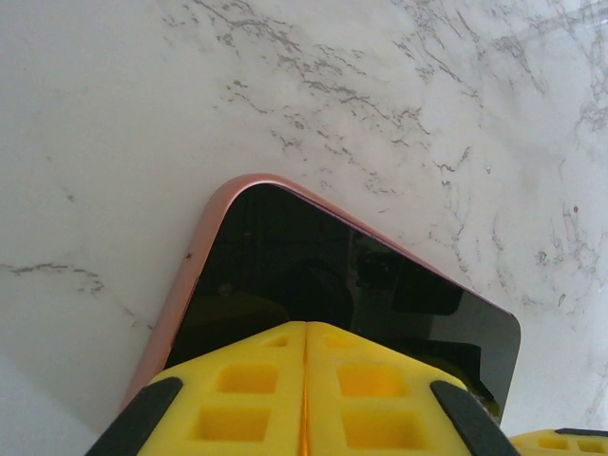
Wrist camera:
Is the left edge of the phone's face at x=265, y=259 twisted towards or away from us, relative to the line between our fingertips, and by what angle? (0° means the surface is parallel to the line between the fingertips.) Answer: towards by 34°
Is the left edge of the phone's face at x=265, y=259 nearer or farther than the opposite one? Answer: nearer
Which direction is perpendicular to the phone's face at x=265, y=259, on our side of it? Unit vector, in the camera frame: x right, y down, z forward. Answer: (0.55, 0.01, -0.84)
